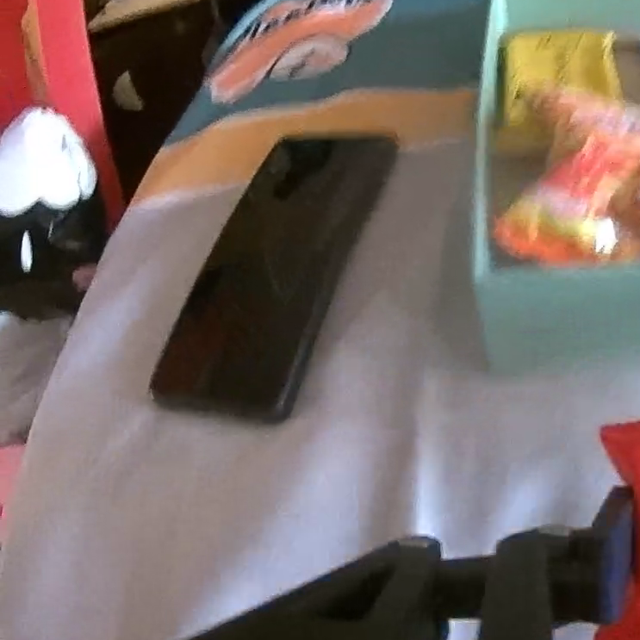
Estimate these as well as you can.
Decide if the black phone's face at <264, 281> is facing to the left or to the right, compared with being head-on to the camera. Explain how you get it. Normal (right, down, forward): [-0.33, -0.58, -0.74]
Result: left
